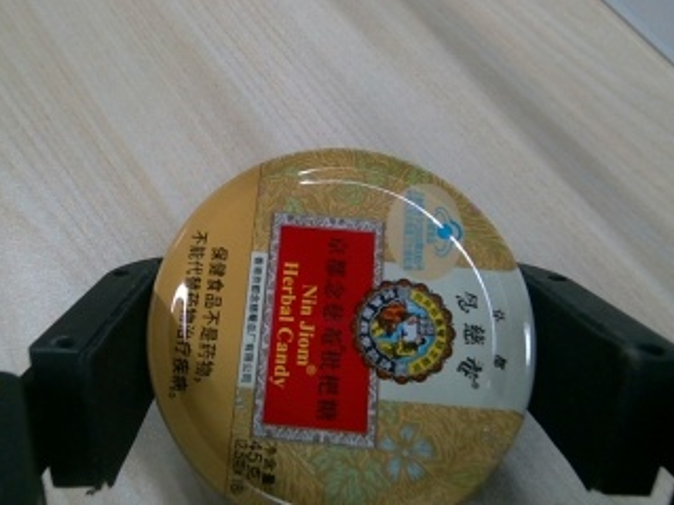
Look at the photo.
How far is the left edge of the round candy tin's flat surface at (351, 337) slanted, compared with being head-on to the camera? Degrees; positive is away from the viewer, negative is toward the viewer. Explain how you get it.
Normal (right, down, forward): x=0.08, y=-0.26, z=-0.96
Result: -7
